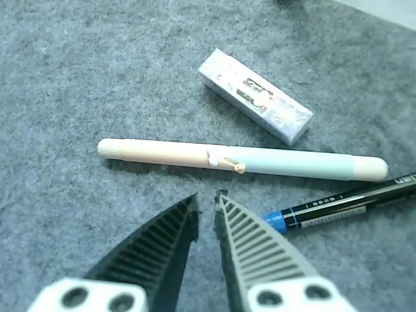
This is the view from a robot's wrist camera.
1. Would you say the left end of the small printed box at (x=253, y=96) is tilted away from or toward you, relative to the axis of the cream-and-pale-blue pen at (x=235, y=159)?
Away
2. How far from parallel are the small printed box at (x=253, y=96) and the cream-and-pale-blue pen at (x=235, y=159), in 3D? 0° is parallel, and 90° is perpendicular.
34°
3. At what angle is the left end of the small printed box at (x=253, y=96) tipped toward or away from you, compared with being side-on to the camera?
Away by 18°
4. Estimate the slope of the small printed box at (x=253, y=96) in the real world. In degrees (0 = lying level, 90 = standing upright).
0°
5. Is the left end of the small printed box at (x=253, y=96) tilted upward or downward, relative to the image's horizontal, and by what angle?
Up by 36°
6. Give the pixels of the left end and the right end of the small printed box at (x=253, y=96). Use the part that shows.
(x=204, y=60) and (x=303, y=132)
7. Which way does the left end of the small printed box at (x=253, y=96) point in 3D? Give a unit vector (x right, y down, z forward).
x=-0.73, y=-0.62, z=0.30
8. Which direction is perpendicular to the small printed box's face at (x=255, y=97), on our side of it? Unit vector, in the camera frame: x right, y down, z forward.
x=-0.23, y=-0.18, z=-0.96
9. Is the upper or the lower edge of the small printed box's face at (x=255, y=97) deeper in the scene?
Upper
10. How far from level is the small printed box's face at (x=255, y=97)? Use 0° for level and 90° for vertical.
2°
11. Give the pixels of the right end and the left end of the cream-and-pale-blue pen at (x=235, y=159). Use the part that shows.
(x=387, y=172) and (x=97, y=147)
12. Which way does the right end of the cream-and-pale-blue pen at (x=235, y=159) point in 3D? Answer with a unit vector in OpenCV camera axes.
x=0.97, y=0.08, z=-0.23
